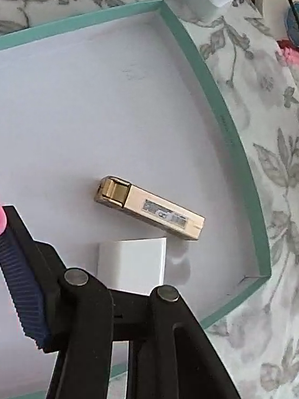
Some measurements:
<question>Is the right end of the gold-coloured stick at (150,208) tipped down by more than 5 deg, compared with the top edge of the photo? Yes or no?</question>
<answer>Yes</answer>
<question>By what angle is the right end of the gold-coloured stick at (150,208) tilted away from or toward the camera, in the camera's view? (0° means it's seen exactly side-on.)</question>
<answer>Away by 20 deg</answer>
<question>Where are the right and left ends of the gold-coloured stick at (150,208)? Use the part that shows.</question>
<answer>(201,232) and (99,184)</answer>
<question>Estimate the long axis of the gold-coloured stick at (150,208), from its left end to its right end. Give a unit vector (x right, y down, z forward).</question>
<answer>x=0.86, y=0.39, z=0.32</answer>
